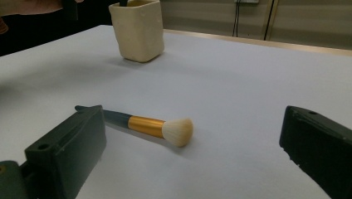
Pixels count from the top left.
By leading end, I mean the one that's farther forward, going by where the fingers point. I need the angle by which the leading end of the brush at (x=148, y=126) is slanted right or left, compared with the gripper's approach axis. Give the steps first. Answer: Ends: left (x=102, y=115); right (x=191, y=136)
Axis, right to left (right, down, forward): [-0.88, -0.12, 0.46]
Fingers: [-0.01, -0.31, 0.95]
Result: 61 deg left
